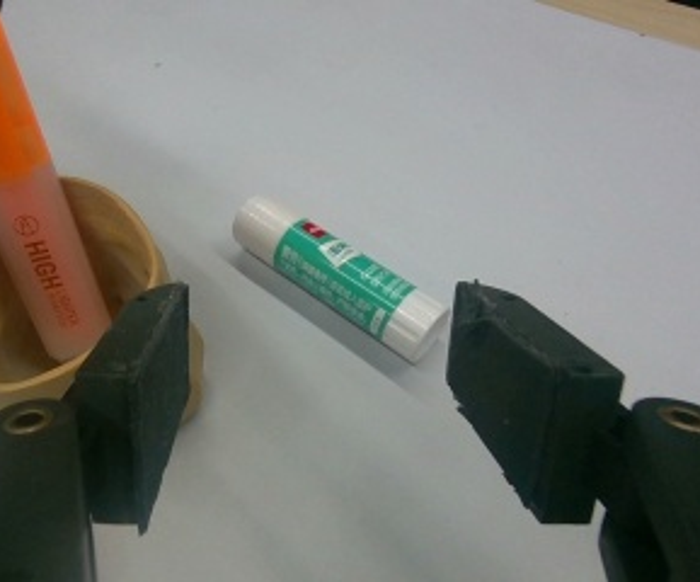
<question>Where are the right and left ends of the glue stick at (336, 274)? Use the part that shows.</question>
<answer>(435, 340) and (239, 210)</answer>
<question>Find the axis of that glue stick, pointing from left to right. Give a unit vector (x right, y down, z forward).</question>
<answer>[0.78, 0.53, -0.34]</answer>
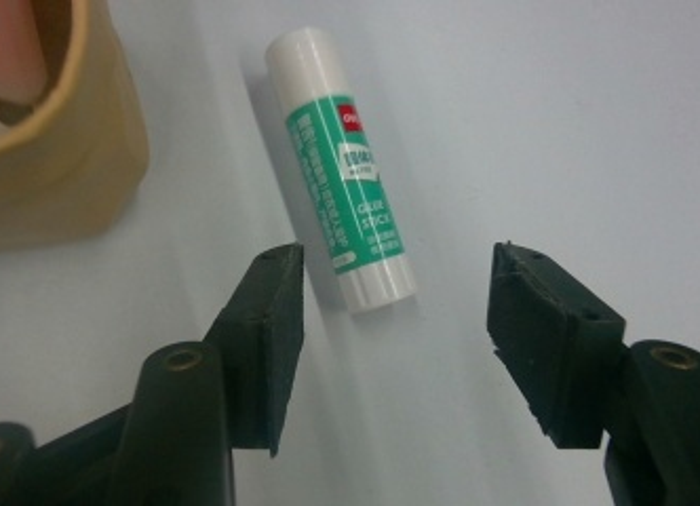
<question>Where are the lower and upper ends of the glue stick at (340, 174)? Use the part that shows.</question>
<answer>(383, 304) and (293, 32)</answer>
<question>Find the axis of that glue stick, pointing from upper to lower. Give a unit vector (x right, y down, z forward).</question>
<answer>[0.31, 0.95, -0.07]</answer>
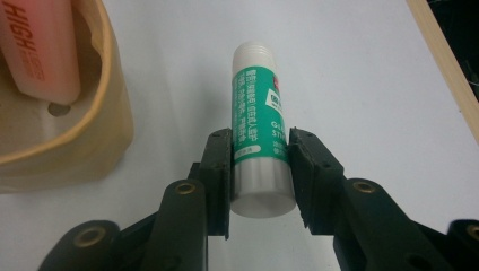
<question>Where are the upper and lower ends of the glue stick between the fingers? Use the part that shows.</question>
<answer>(251, 42) and (264, 217)</answer>
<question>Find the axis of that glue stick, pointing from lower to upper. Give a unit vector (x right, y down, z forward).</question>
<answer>[-0.03, -0.87, 0.50]</answer>
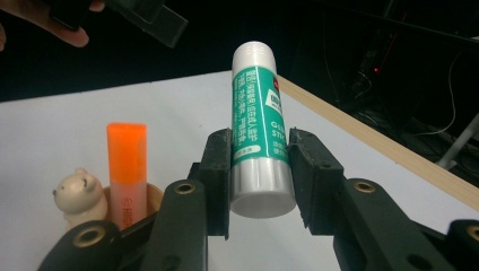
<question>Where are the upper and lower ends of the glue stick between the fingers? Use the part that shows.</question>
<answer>(255, 41) and (262, 217)</answer>
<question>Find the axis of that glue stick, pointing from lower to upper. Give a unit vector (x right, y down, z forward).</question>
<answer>[0.01, -0.81, 0.58]</answer>
